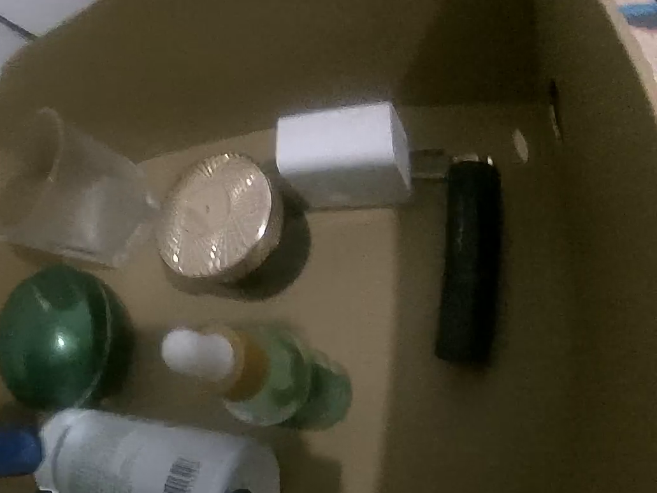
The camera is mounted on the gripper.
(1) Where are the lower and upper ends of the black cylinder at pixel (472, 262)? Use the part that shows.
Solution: (459, 365) and (475, 159)
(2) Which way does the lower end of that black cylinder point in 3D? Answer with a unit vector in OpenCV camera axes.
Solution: [-0.16, 0.95, -0.27]
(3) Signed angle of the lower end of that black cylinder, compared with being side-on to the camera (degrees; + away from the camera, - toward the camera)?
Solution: -18
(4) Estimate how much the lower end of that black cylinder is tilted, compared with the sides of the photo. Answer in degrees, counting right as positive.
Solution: -4
